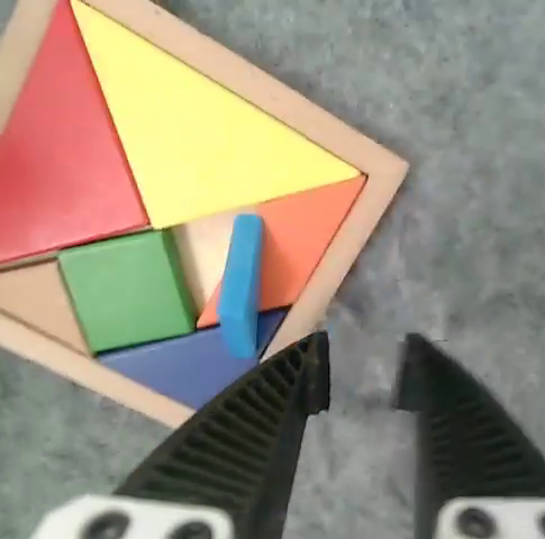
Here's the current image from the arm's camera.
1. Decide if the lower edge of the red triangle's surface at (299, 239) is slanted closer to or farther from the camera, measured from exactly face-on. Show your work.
Normal (right, down, forward): [-0.14, 0.26, -0.95]
Result: farther
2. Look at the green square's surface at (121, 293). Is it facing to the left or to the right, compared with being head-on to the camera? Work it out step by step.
Normal (right, down, forward): [-0.14, 0.28, -0.95]
Result: left
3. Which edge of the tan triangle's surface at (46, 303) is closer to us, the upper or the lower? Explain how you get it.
Normal (right, down, forward): [-0.14, 0.27, -0.95]
Result: upper
